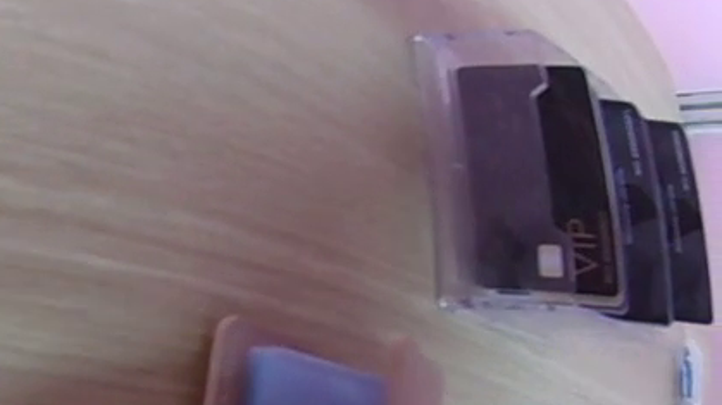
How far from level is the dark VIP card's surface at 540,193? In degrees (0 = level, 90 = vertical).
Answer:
67 degrees
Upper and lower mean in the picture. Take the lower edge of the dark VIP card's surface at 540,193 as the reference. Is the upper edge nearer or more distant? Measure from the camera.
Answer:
more distant
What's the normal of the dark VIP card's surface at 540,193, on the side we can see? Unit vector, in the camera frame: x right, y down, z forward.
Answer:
(-0.29, -0.22, -0.93)
